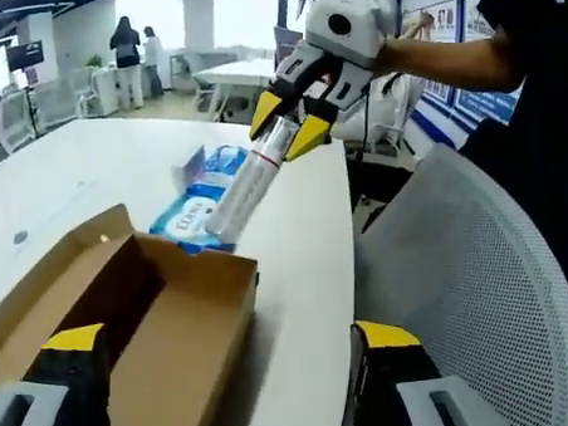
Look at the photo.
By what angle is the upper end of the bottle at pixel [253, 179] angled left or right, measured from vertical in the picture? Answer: 31 degrees right
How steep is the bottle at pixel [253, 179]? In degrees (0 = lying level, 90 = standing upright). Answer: 47 degrees
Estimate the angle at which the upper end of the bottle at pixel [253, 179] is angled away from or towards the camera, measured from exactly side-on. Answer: 4 degrees away from the camera
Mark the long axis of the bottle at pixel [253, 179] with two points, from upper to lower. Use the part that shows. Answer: [289, 119] and [217, 239]
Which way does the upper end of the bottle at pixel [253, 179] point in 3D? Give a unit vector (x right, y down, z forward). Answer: [0.52, -0.85, 0.01]
